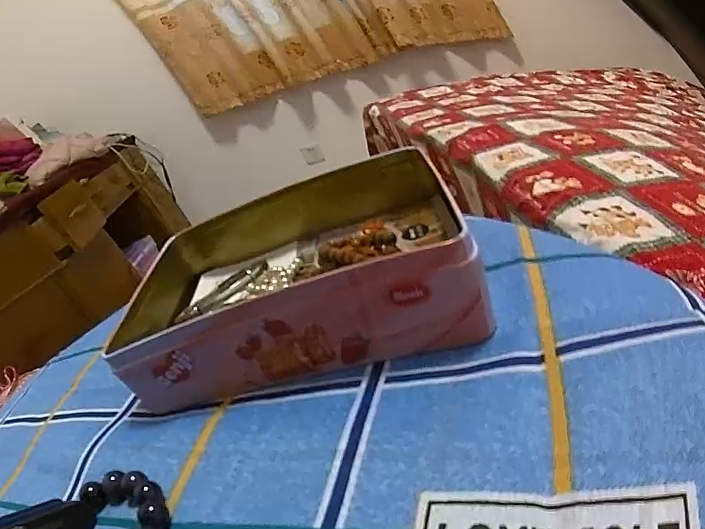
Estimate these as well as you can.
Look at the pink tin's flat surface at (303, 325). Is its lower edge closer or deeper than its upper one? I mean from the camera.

deeper

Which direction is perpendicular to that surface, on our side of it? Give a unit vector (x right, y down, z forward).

[-0.04, 0.41, -0.91]

